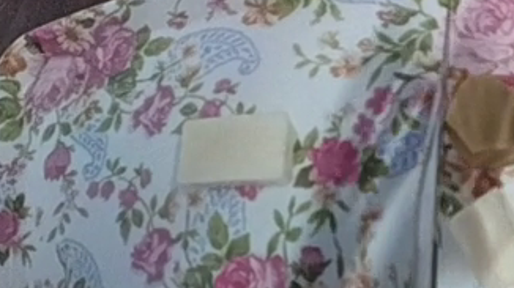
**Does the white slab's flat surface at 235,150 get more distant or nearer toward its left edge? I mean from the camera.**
More distant.

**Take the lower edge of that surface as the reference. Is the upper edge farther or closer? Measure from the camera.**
Farther.

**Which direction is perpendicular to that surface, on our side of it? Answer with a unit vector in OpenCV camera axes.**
[-0.34, -0.24, -0.91]

